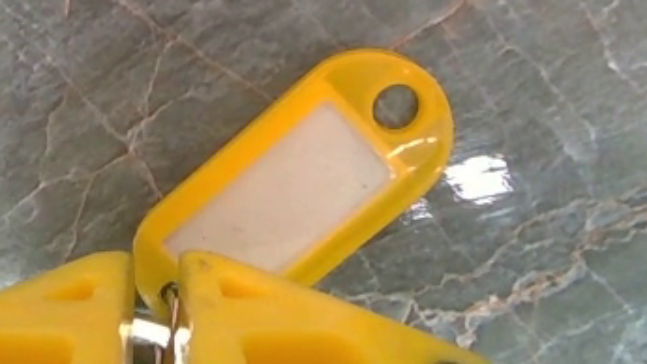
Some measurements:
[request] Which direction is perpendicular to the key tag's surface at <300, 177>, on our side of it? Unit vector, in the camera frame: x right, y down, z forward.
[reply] x=0.14, y=0.35, z=-0.93
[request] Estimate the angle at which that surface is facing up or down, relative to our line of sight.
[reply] Down by 20 degrees
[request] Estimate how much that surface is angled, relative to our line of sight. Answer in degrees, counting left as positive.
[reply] -7
